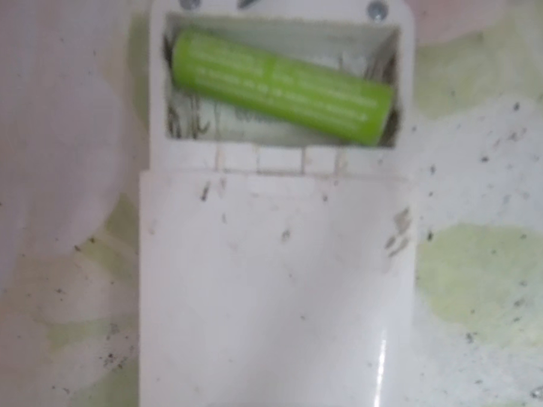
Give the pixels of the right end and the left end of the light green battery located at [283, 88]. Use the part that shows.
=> [388, 121] and [172, 53]
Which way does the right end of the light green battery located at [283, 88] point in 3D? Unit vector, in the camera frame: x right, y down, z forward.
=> (0.95, 0.28, -0.13)
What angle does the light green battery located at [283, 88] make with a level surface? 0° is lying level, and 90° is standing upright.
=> 2°.
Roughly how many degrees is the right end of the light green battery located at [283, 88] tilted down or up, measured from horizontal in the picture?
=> Down by 18°.
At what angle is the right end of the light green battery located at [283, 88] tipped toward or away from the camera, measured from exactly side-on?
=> Toward by 10°.
